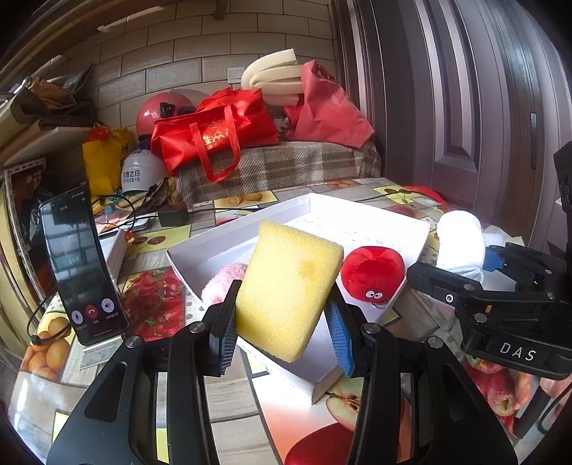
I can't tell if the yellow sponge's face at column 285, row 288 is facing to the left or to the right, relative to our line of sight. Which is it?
To the left.
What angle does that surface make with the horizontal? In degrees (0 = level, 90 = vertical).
47 deg.
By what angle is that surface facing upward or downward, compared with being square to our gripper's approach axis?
Upward by 32 deg.
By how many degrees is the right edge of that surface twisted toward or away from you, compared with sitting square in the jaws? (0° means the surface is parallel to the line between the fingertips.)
Toward me by 10 deg.
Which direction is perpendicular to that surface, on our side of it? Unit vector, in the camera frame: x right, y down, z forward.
(-0.14, -0.30, -0.94)
